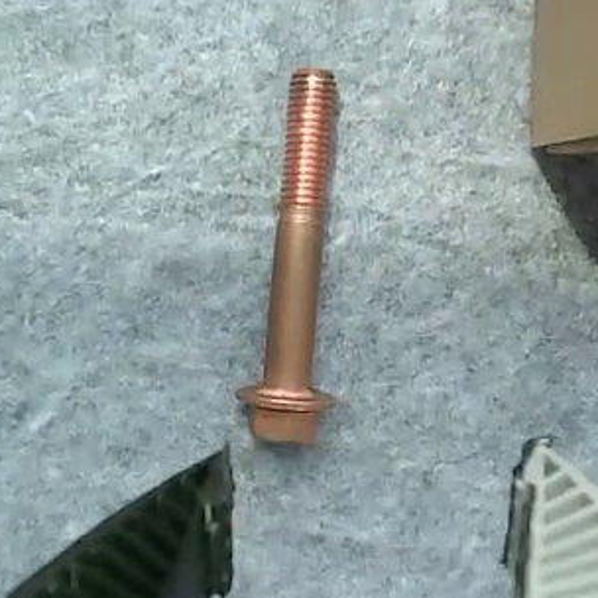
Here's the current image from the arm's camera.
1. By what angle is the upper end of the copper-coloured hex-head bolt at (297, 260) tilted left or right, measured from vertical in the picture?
right by 5°
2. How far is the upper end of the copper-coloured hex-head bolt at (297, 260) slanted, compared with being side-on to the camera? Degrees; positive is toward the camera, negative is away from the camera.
1
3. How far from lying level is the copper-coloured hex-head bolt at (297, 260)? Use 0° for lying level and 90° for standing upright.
3°
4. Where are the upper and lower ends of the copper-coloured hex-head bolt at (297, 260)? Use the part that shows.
(312, 69) and (282, 443)
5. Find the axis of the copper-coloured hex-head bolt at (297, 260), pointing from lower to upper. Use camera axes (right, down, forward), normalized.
(0.08, -0.99, -0.06)
